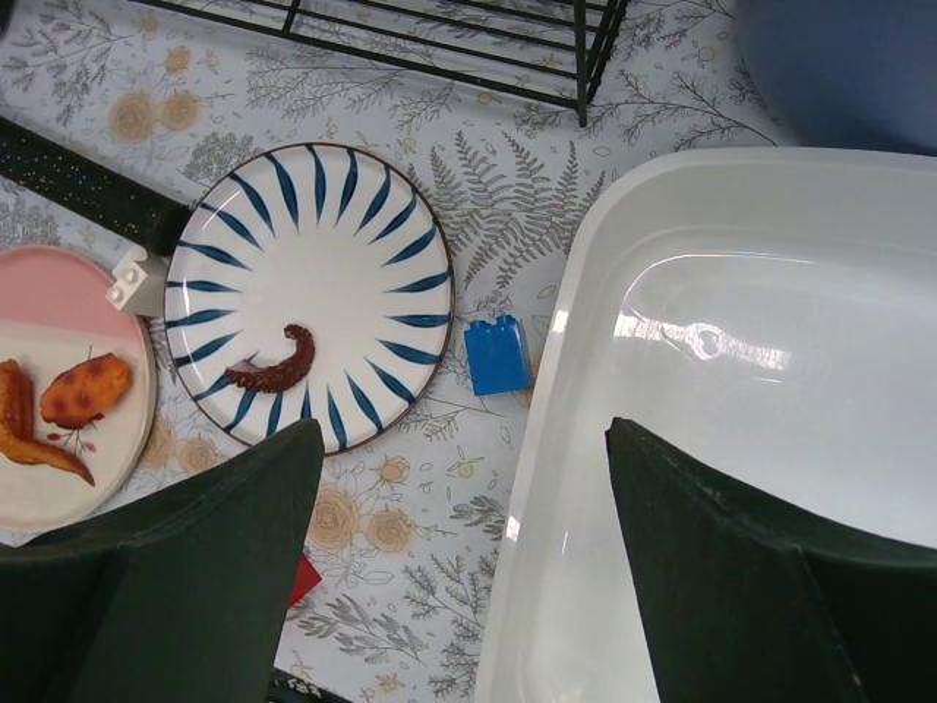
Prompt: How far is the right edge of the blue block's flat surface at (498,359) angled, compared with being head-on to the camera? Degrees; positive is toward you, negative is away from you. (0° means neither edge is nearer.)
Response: 11

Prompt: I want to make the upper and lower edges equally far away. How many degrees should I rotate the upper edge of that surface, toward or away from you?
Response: Turn it toward me by 1°.

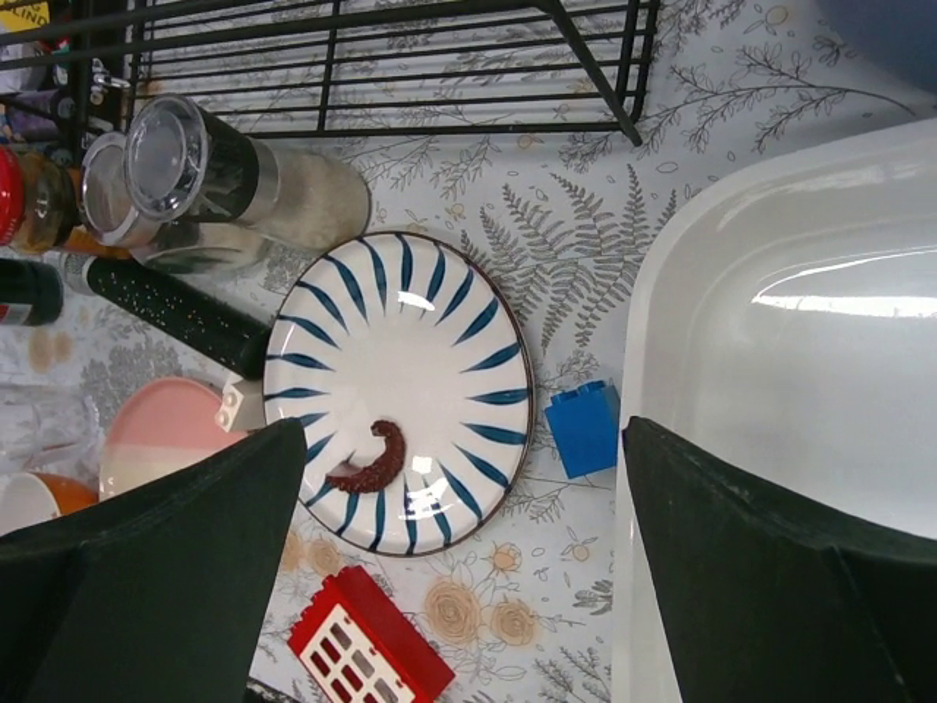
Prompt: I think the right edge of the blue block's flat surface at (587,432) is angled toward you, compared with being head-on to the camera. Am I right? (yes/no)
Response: Yes.

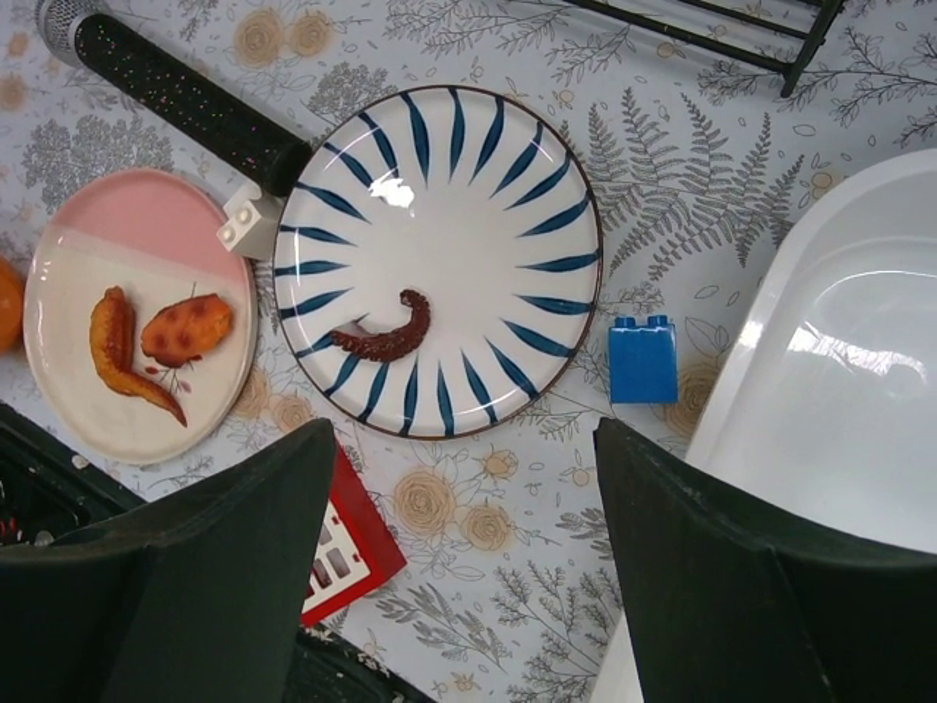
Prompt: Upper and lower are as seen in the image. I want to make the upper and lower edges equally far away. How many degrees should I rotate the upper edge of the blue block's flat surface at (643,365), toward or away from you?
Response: Turn it away from me by 2°.

